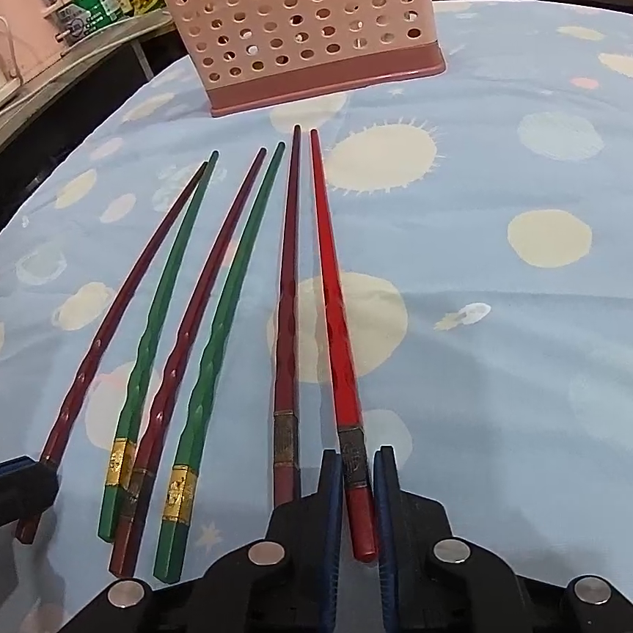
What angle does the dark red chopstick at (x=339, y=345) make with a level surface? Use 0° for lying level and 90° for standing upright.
1°
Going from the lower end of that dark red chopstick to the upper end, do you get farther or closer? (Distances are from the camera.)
Farther
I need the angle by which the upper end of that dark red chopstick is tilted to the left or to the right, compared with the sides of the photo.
7° to the left
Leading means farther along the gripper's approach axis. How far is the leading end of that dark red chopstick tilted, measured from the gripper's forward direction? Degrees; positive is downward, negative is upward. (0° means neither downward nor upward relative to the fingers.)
-38
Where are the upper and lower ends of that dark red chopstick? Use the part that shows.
(x=313, y=129) and (x=368, y=561)
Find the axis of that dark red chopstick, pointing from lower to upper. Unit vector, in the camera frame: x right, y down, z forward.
x=-0.07, y=-0.74, z=0.66
